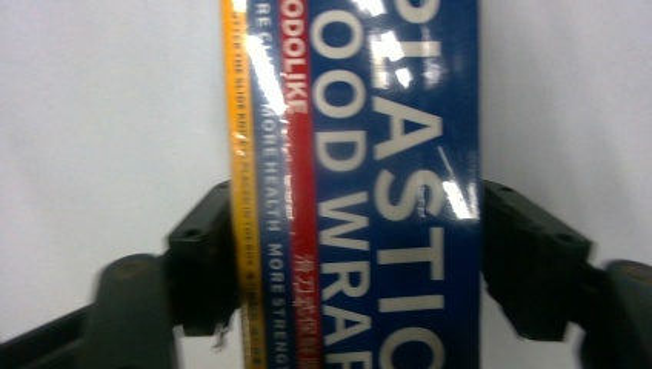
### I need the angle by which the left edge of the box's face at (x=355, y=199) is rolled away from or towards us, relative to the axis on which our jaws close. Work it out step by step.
Normal (right, down, forward): (0.01, 0.08, -1.00)
Line between the fingertips: (1.00, 0.01, 0.01)
Result: 0°

